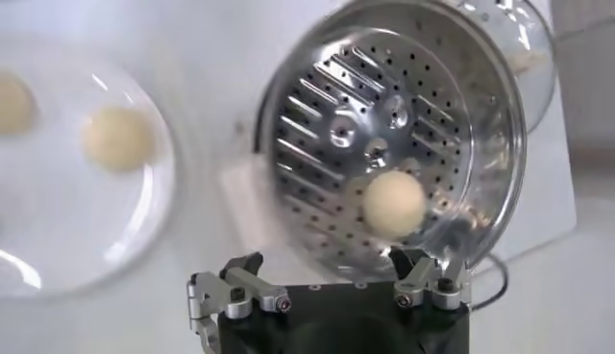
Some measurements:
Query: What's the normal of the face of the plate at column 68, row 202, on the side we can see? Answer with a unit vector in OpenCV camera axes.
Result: [0.26, 0.06, -0.97]
